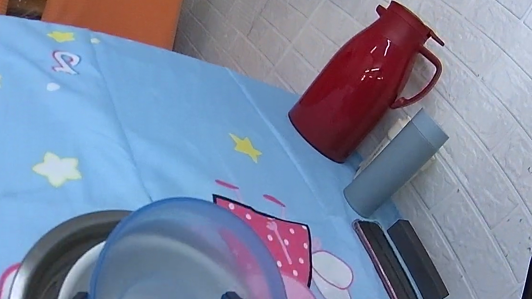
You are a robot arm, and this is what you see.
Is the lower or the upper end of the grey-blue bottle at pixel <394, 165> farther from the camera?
lower
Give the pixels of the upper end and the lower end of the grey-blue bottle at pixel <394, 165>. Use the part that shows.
<434, 121> and <352, 208>
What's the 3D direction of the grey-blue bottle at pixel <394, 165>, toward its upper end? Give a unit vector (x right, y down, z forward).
x=0.56, y=-0.71, z=-0.42
